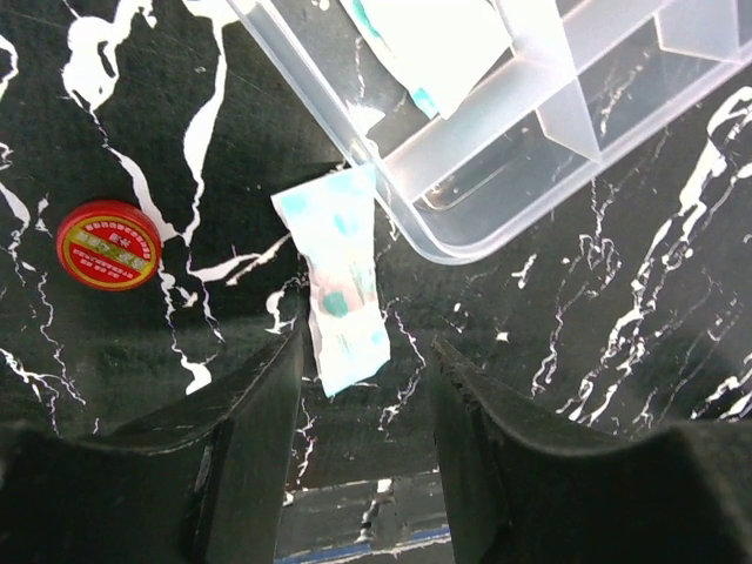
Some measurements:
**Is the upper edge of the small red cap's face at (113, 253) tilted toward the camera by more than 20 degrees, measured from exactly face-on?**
Yes.

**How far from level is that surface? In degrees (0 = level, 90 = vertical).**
1 degree.

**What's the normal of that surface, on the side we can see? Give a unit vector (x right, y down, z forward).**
x=0.32, y=0.56, z=-0.77

